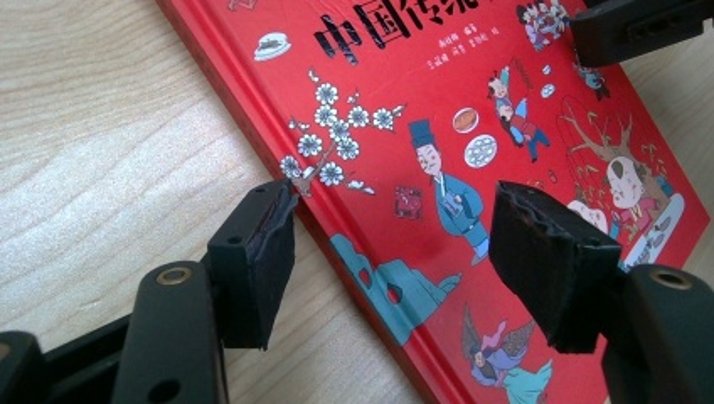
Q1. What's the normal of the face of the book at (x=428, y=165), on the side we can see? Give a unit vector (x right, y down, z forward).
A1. x=0.39, y=-0.19, z=-0.90

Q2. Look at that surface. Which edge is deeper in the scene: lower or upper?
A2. The upper edge.

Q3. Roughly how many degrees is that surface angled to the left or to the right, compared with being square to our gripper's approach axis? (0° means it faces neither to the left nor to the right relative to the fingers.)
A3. 26° to the right.

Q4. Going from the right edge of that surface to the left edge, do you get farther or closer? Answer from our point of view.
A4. Closer.

